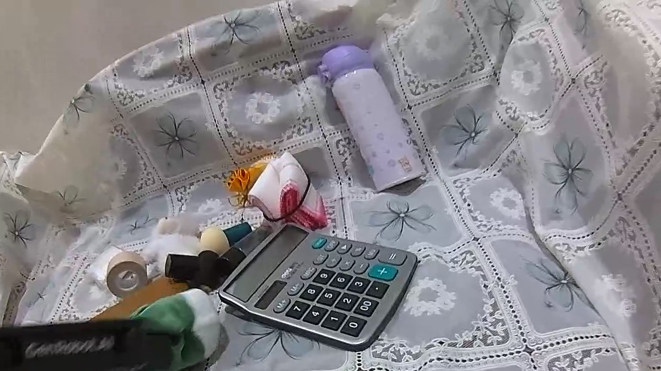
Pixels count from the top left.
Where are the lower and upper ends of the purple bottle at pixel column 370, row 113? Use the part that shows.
column 402, row 182 and column 336, row 46

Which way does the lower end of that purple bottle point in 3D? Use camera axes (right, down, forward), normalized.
x=0.39, y=0.91, z=-0.10

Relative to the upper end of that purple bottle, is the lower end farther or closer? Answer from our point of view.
Closer.

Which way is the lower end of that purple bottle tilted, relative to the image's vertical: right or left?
Right.

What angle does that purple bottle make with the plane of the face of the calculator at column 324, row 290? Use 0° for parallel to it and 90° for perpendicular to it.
55°.

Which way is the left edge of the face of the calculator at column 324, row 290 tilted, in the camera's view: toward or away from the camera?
Away.

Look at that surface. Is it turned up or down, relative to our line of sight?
Up.

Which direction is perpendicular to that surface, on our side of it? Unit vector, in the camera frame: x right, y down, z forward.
x=-0.15, y=-0.88, z=-0.45

